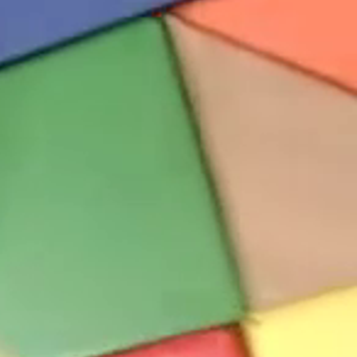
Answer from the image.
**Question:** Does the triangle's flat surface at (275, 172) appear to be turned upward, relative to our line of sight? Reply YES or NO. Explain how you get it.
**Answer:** Normal (right, down, forward): [0.27, 0.31, -0.91]
Result: NO

